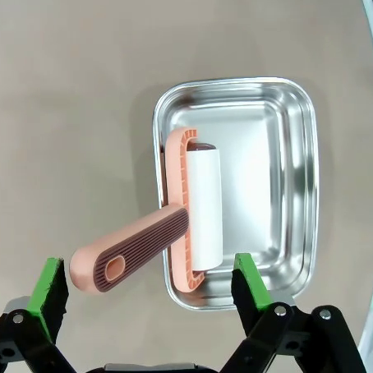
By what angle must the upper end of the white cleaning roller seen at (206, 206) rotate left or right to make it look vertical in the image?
Turn it 2 deg right.
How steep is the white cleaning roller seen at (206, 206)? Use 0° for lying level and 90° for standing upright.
2 deg.
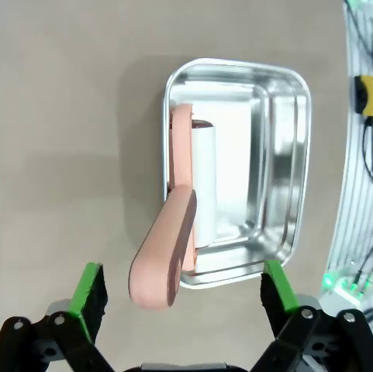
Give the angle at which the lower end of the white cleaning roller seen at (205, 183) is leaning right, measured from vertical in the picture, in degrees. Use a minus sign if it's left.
2
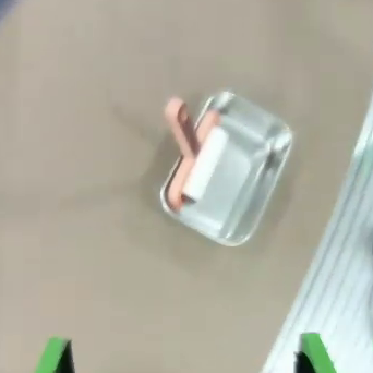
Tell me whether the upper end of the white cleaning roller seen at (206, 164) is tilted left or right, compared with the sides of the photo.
Right.
